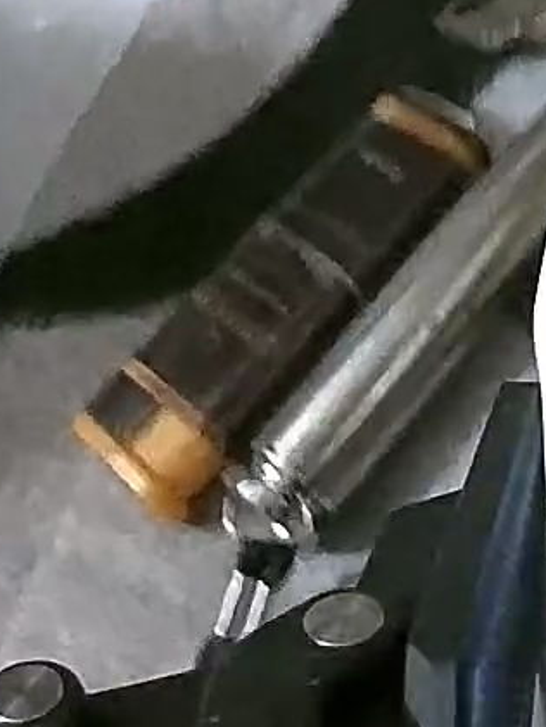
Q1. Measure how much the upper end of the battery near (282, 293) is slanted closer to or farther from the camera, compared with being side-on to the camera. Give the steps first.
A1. Ends: upper (452, 107); lower (119, 482)
Axis, lower to upper (right, down, forward): (0.65, -0.74, 0.20)
Result: 16° farther

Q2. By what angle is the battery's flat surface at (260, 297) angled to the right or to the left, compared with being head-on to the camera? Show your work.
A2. Normal (right, down, forward): (-0.31, -0.50, -0.81)
Result: 22° left

